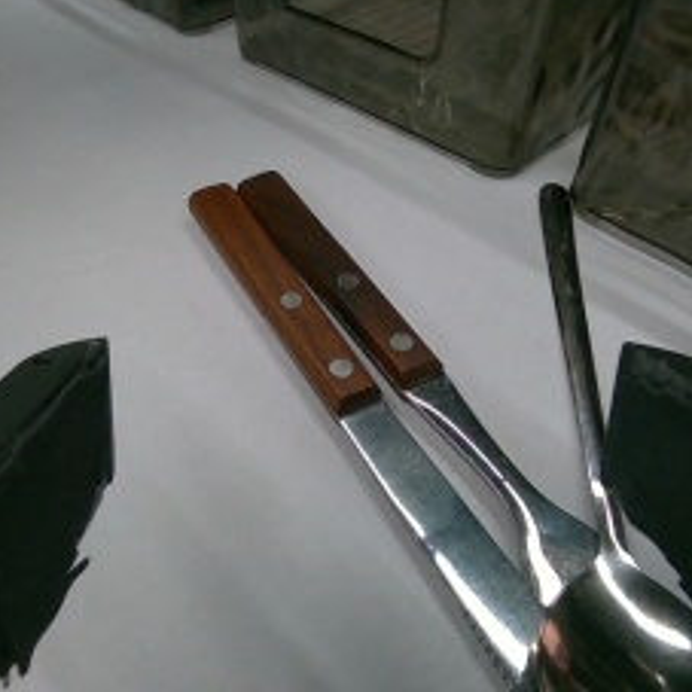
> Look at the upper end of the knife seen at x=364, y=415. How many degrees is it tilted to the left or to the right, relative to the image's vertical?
to the left by 35 degrees
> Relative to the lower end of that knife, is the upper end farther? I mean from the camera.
yes
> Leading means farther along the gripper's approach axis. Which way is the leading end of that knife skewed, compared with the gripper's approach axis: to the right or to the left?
to the left
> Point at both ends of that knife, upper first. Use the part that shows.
x=203, y=187 and x=548, y=677
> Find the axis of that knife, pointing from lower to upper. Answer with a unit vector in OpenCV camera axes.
[-0.51, -0.70, 0.50]
